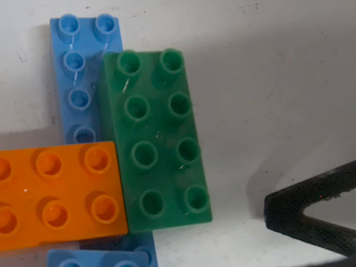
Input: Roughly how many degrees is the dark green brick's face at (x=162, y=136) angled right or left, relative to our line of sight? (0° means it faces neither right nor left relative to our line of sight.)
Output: Right by 23°.
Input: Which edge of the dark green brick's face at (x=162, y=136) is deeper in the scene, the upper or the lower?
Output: Upper.
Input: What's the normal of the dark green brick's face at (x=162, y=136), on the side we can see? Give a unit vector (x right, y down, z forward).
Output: x=0.40, y=-0.42, z=-0.81
